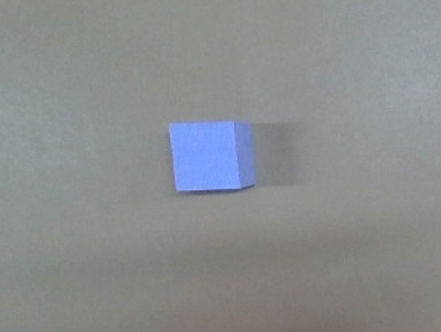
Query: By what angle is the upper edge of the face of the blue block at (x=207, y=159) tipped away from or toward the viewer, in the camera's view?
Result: toward by 6 degrees
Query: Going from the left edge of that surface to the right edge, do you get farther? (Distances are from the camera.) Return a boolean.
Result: false
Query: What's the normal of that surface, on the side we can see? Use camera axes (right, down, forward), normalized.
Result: [-0.28, 0.11, -0.95]
